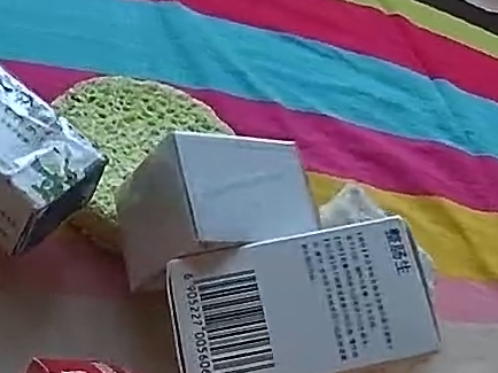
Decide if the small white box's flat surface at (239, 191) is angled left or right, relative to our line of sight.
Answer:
Right.
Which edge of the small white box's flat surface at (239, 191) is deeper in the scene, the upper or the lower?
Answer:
Upper.
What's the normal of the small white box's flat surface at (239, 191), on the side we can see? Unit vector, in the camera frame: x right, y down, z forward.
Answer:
[0.54, -0.44, -0.72]
